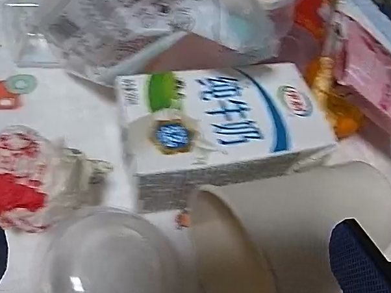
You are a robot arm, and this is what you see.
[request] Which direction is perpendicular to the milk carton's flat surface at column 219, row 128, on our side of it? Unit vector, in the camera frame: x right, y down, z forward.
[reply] [0.14, -0.59, -0.80]
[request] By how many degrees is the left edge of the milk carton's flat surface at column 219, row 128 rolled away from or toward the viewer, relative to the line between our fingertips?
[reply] toward by 4 degrees
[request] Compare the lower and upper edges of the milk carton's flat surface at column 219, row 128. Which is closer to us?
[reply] lower
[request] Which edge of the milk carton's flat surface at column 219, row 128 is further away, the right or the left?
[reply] right
